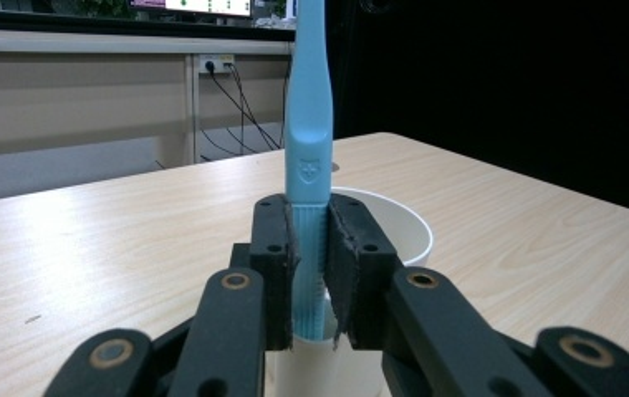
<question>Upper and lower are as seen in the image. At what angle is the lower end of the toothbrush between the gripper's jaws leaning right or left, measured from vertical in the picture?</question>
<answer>0°</answer>
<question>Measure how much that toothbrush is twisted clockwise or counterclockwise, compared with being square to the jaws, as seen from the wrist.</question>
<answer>1° counterclockwise</answer>
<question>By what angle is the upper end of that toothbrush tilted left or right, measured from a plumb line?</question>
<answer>7° left</answer>
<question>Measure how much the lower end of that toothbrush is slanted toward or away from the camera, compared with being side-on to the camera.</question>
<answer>11° away</answer>
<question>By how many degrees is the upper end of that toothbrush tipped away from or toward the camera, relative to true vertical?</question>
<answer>14° away</answer>
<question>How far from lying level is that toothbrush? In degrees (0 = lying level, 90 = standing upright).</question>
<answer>75°</answer>
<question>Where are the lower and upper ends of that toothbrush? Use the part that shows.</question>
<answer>310,339 and 309,0</answer>
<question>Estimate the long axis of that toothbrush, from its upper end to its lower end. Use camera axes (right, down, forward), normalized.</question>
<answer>x=0.00, y=0.98, z=0.22</answer>
